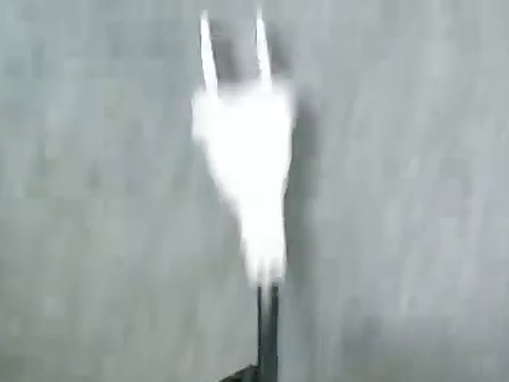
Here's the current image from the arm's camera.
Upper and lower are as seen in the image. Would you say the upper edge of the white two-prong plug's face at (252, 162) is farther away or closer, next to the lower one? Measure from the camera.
closer

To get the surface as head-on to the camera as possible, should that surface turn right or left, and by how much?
turn it 5 degrees right

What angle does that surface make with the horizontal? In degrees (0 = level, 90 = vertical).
0 degrees

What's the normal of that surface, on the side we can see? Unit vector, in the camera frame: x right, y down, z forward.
(-0.08, 0.24, -0.97)

